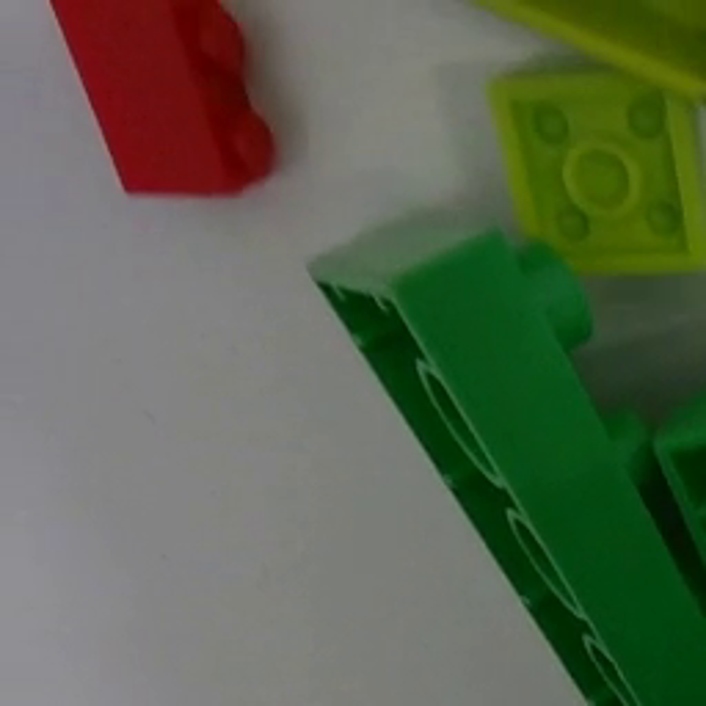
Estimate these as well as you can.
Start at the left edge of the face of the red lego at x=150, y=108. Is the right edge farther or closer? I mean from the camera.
closer

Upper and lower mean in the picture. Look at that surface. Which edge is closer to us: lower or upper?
upper

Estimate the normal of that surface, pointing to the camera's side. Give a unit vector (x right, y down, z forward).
x=-0.36, y=0.37, z=-0.86

